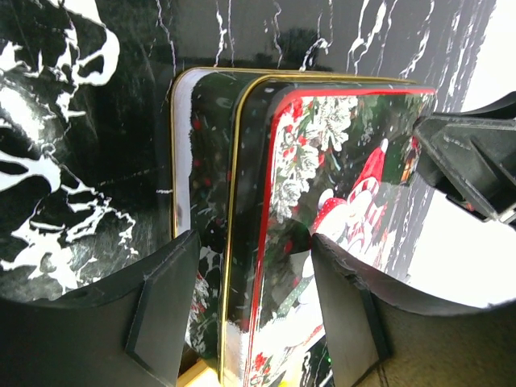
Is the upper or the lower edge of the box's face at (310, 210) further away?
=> lower
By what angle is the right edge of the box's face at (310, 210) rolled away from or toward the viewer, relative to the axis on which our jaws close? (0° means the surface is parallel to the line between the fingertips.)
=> away by 45 degrees
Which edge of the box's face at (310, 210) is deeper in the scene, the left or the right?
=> right
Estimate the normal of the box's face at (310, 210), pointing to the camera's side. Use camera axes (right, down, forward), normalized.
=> [0.70, 0.35, -0.62]
